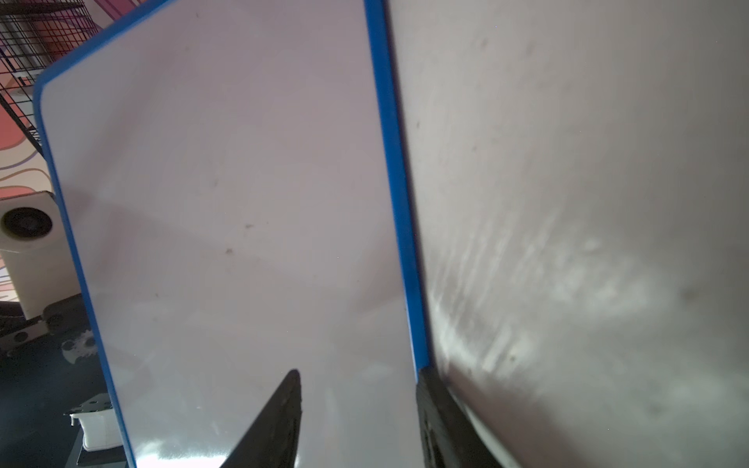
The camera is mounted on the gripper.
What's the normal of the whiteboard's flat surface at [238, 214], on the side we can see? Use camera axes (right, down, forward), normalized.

x=-0.26, y=0.21, z=-0.94

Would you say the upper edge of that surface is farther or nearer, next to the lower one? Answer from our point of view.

Nearer

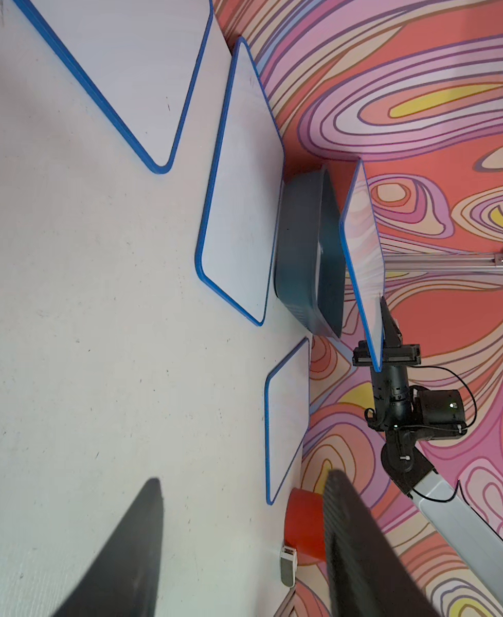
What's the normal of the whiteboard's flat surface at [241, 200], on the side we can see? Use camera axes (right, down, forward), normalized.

x=0.93, y=0.03, z=-0.37

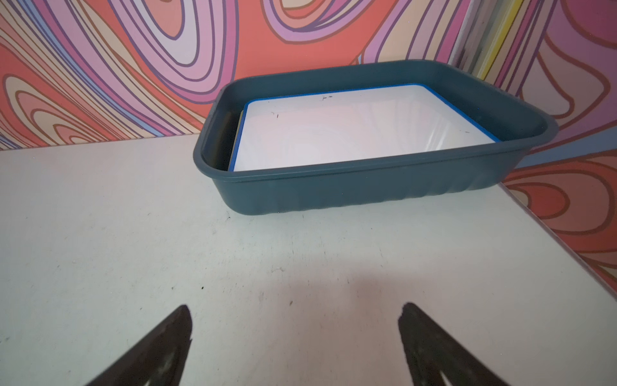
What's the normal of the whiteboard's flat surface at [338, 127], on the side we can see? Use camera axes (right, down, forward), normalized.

x=-0.02, y=-0.71, z=-0.71

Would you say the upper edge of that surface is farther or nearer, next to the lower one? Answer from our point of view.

Farther

